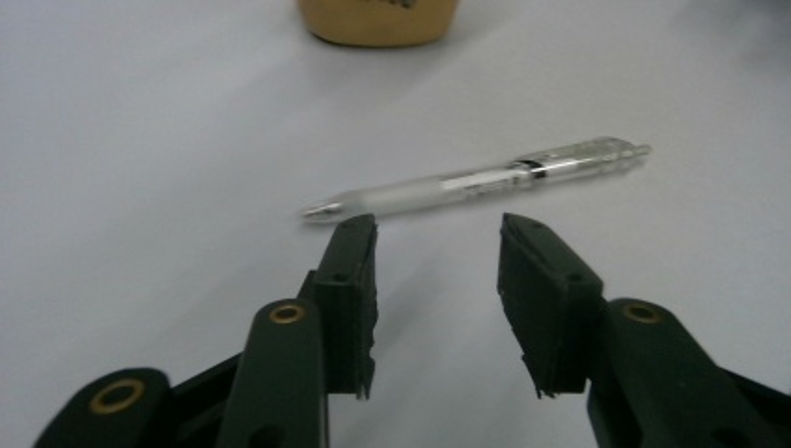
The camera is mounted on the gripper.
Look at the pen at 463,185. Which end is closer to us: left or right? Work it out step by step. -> Ends: right 650,149; left 301,217
Axis, left to right (right, down, forward): (0.95, -0.20, 0.23)
Result: Left
